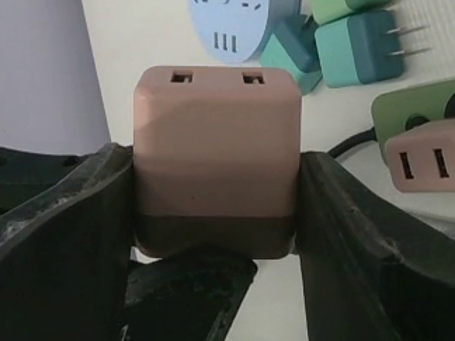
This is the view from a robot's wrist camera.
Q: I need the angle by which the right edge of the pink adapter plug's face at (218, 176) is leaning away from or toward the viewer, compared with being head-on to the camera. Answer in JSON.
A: {"direction": "toward", "degrees": 2}
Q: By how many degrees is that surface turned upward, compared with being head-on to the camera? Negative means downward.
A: -22
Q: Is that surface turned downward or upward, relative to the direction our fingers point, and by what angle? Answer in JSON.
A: {"direction": "up", "degrees": 36}
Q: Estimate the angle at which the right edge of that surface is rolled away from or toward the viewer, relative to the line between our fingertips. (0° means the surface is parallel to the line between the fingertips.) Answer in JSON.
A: {"direction": "toward", "degrees": 1}
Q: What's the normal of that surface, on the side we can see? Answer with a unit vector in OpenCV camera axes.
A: [-0.01, 0.37, -0.93]
